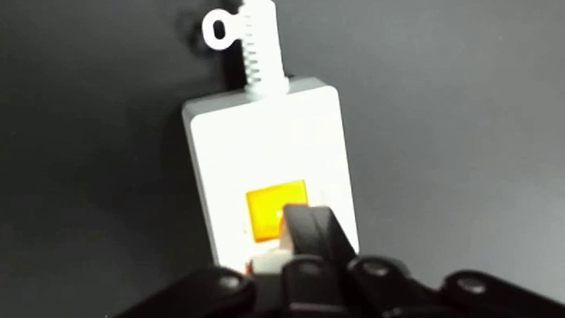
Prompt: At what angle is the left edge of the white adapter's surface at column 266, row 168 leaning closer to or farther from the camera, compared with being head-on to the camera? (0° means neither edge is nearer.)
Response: closer to the camera by 11 degrees

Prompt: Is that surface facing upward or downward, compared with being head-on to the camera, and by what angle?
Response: downward by 11 degrees

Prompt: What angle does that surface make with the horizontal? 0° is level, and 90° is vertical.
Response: 4 degrees

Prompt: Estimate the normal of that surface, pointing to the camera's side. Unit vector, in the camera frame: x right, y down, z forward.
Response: (0.21, 0.17, -0.96)

